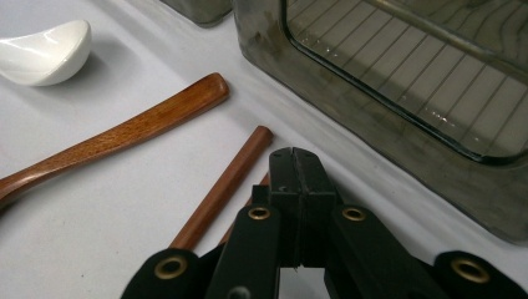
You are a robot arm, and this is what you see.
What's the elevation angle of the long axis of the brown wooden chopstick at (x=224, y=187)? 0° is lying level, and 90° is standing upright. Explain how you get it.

Ends: lower (x=177, y=252); upper (x=268, y=128)
Axis, upper to lower (right, down, forward): [-0.56, 0.78, -0.28]
Up: [-0.07, -0.41, -0.91]
Result: 1 deg

